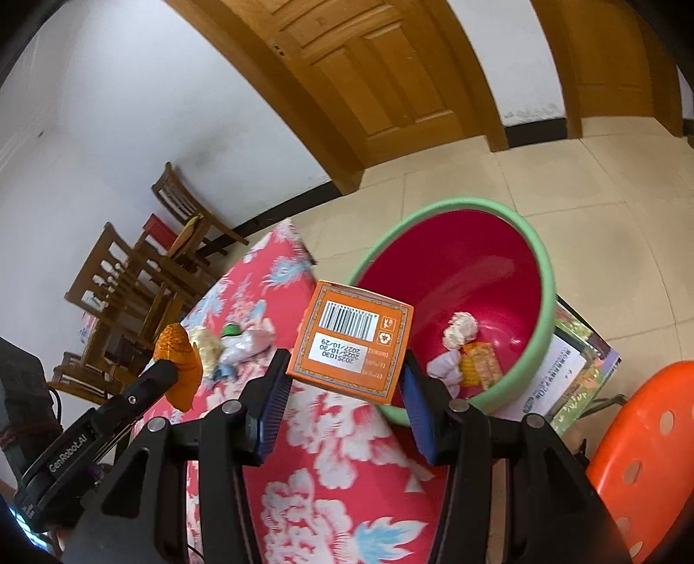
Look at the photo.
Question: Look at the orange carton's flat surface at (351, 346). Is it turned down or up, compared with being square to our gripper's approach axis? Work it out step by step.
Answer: Normal (right, down, forward): (0.06, -0.45, -0.89)
Fingers: (-0.01, -0.23, 0.97)
Result: Up

